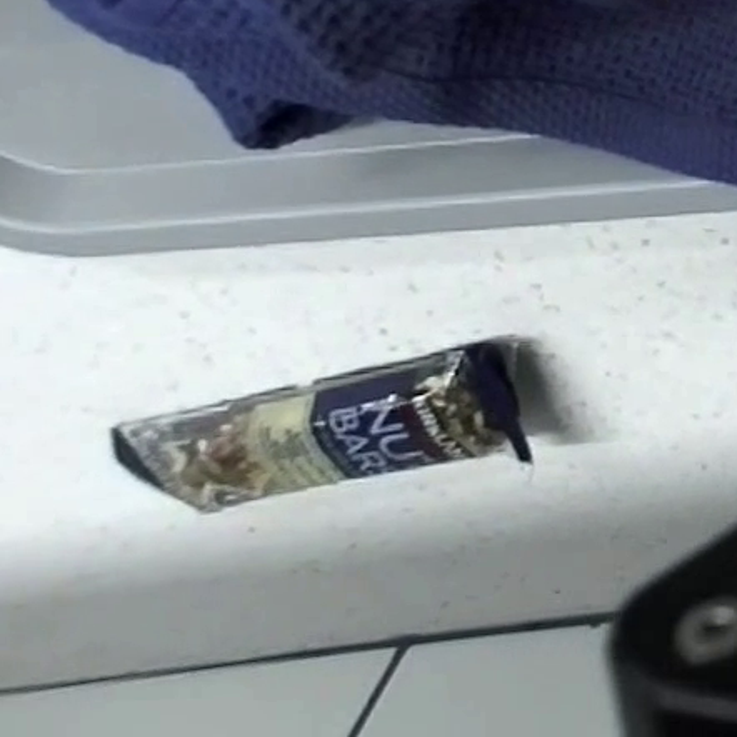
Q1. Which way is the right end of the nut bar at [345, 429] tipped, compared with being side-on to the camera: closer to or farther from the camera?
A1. Closer.

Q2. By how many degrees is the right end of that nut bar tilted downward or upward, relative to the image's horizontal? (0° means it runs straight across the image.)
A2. 14 degrees up.

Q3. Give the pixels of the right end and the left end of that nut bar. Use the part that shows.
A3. [539, 381] and [116, 486]

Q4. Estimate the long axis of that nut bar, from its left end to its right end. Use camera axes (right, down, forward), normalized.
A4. x=0.70, y=-0.17, z=-0.70

